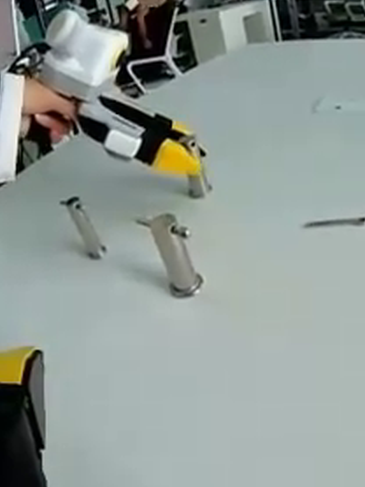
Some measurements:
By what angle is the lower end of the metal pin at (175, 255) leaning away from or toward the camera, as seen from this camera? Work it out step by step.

Ends: lower (190, 296); upper (160, 215)
Axis, upper to lower (right, down, forward): [0.26, 0.76, 0.60]
Result: 39° away from the camera

